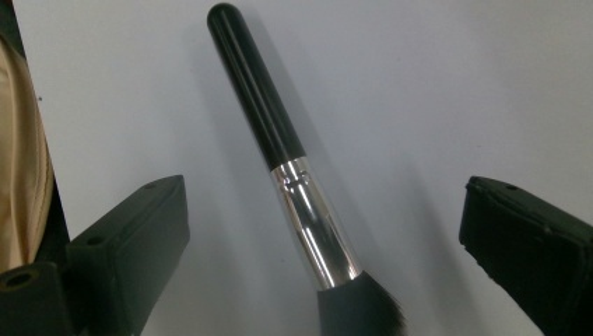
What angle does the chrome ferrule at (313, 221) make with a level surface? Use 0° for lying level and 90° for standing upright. 2°
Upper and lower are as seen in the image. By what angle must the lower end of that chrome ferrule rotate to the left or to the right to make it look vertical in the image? Turn it to the left by 25°
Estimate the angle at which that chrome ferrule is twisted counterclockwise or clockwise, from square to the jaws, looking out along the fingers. Counterclockwise by 28°
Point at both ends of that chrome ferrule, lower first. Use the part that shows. (342, 284) and (285, 162)
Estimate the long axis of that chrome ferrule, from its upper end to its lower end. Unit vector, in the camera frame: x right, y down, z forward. x=0.42, y=0.90, z=-0.14
